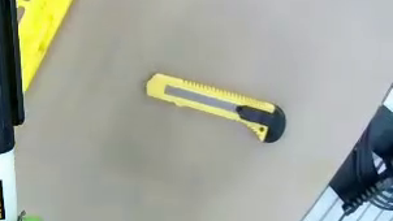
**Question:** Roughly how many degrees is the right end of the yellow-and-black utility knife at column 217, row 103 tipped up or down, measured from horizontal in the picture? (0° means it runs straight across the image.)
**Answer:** down by 18 degrees

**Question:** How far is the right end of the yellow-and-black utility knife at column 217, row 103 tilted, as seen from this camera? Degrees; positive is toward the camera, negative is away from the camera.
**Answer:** -13

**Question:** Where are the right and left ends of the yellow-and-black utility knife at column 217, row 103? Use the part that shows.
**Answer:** column 285, row 126 and column 148, row 80

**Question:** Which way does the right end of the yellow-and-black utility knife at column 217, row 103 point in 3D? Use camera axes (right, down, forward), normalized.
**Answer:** (0.94, 0.30, 0.18)

